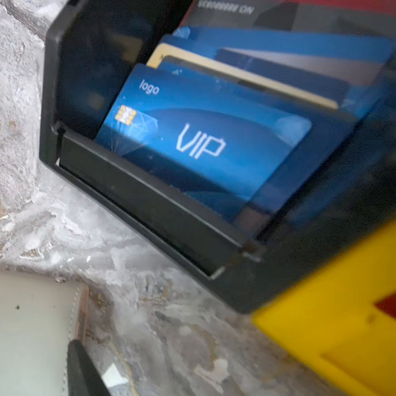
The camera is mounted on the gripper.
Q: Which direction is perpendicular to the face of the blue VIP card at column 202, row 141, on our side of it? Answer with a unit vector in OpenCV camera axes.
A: [-0.08, -0.08, -0.99]
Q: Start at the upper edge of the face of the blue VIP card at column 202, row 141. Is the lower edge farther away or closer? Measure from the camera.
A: Closer
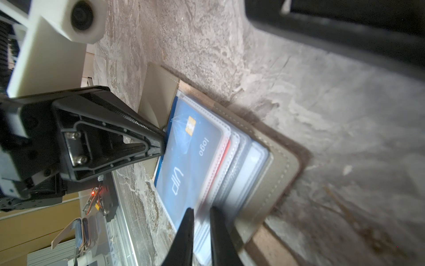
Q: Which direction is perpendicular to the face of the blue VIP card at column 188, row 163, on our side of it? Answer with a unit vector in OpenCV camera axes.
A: [-0.67, 0.01, -0.74]
